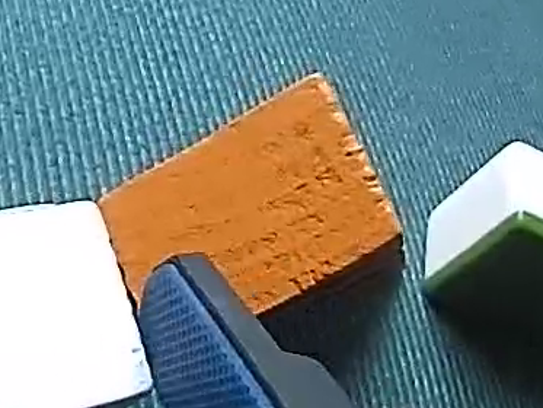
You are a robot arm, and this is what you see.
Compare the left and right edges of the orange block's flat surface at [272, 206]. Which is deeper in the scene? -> Left
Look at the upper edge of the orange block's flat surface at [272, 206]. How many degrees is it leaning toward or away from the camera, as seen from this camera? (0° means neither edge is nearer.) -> 11° away
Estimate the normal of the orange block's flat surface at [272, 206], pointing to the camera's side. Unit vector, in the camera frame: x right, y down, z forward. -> x=-0.15, y=-0.19, z=-0.97
